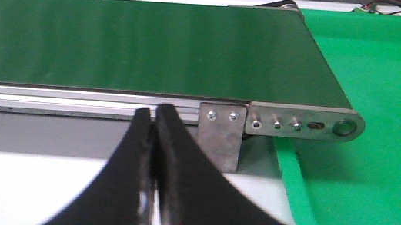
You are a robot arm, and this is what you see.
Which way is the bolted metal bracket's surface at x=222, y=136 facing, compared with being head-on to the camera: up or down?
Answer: down
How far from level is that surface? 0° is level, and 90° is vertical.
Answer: 86 degrees
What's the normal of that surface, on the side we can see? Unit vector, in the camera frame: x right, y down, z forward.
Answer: [0.05, 0.66, -0.75]
